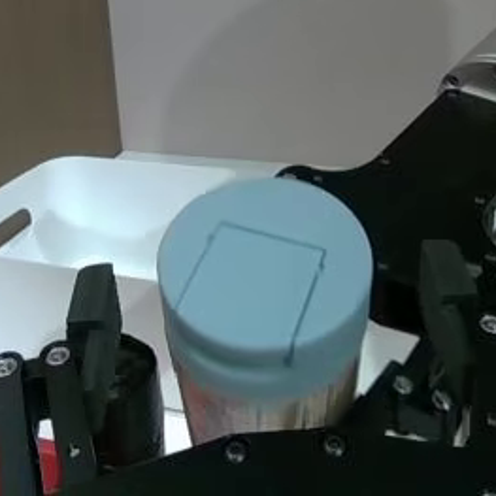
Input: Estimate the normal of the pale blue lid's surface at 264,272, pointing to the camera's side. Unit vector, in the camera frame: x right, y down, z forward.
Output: [-0.06, -0.61, -0.79]
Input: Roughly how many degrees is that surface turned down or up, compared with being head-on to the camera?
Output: up by 36 deg
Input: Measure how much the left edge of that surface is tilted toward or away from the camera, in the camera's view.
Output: away from the camera by 3 deg
